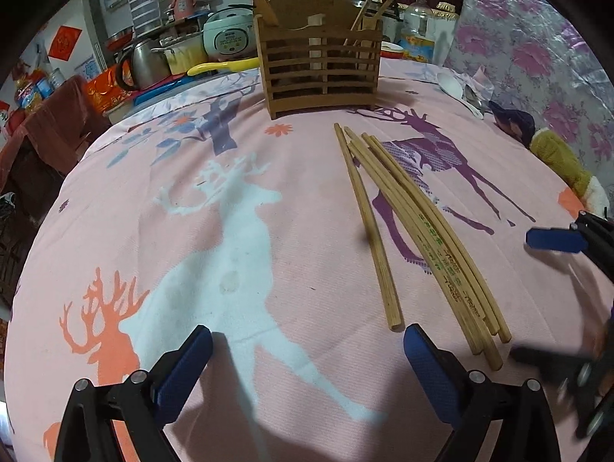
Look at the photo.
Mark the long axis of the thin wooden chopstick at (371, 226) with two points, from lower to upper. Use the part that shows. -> (397, 332) and (334, 123)
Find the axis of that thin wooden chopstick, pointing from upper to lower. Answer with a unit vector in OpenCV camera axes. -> [0.07, 0.78, -0.63]
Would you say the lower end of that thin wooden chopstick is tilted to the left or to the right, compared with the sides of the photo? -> right
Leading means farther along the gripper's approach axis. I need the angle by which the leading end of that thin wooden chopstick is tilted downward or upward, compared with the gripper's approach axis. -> 43° up
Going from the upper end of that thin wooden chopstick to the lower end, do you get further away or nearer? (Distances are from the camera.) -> nearer
